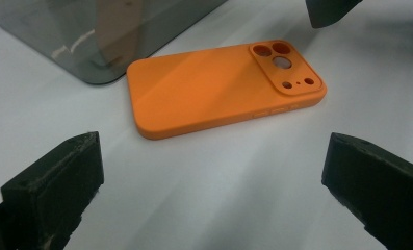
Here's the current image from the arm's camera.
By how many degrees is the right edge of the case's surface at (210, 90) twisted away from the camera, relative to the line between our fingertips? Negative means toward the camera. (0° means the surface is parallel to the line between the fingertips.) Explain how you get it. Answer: Normal (right, down, forward): [0.07, -0.57, -0.82]
Line between the fingertips: [1.00, 0.00, 0.06]
Result: 1
